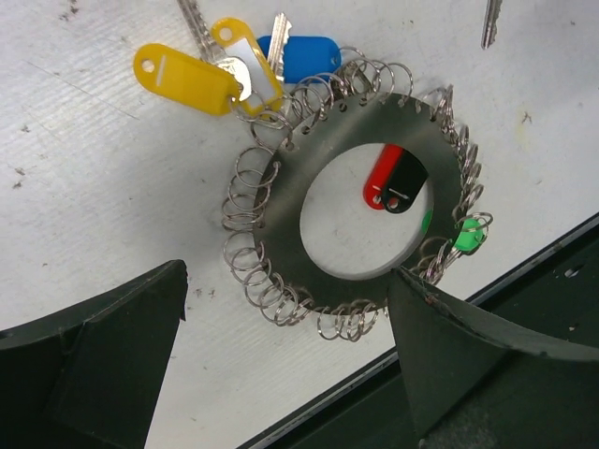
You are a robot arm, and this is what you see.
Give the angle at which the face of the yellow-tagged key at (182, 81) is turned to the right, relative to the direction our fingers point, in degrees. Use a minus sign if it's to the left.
6
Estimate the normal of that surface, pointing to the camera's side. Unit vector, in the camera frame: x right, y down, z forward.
(0.09, 0.45, -0.89)
